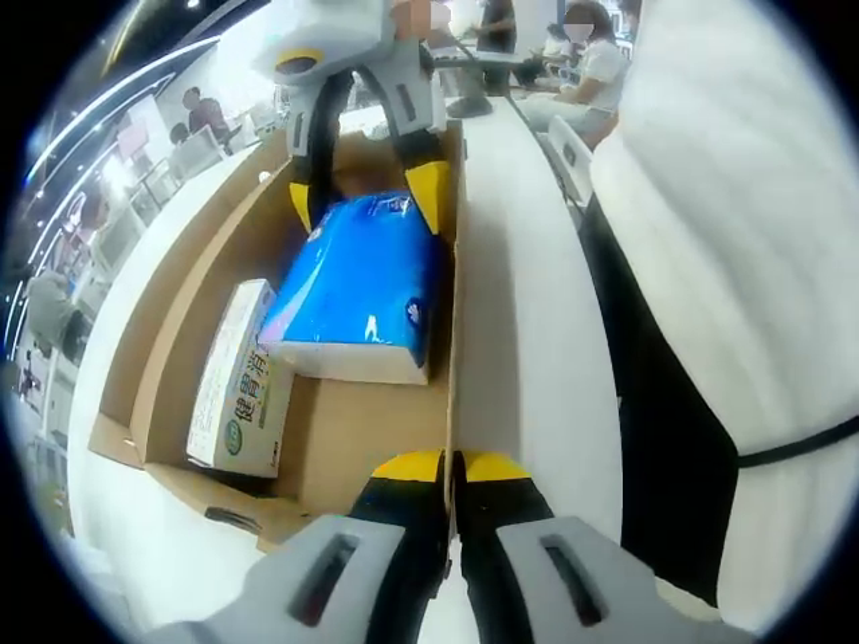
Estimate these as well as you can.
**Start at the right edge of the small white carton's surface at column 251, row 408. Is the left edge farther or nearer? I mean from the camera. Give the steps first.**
Normal (right, down, forward): x=0.99, y=-0.01, z=-0.13
Result: Nearer.

